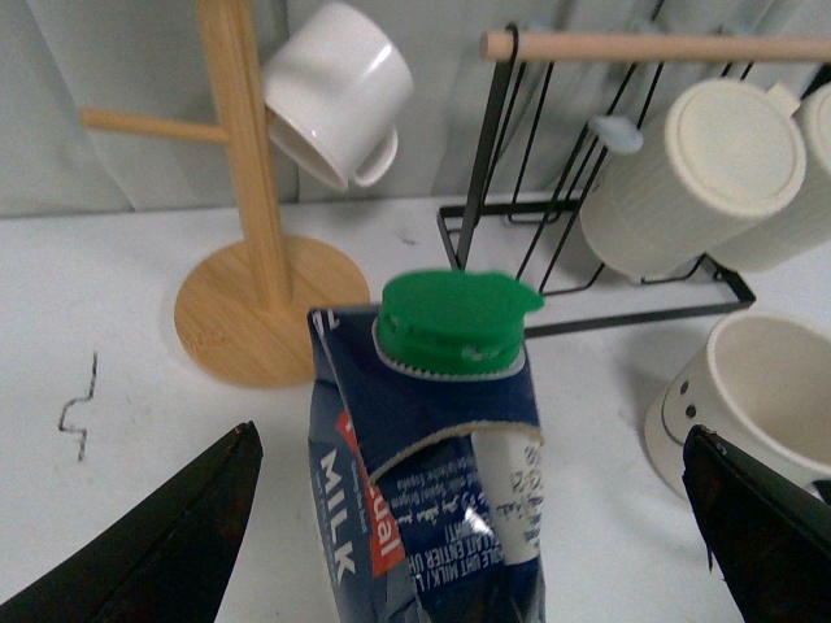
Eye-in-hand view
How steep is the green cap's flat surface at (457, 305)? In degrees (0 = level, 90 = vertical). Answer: 26 degrees
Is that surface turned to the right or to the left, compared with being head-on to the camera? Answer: To the right
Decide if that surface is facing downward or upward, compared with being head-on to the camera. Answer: Upward
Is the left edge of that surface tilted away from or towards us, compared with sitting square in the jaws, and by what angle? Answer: 3 degrees towards us
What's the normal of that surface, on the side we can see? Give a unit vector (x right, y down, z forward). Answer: [0.08, -0.90, -0.44]
